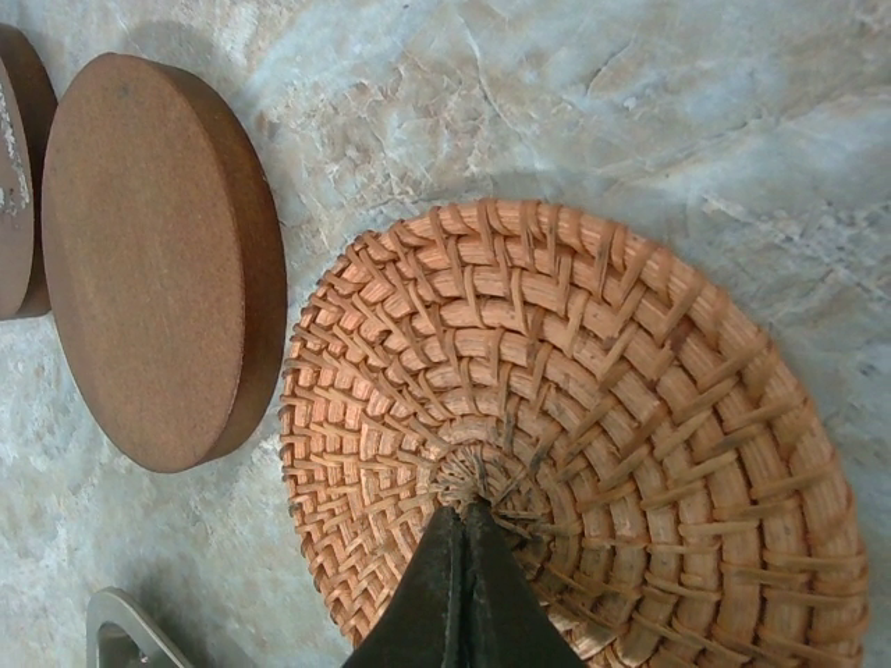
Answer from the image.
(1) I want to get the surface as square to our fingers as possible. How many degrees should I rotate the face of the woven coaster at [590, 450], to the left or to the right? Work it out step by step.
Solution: Normal (right, down, forward): x=-0.59, y=0.11, z=-0.80
Fingers: x=0.02, y=-0.44, z=0.90
Result: Turn it 36 degrees right.
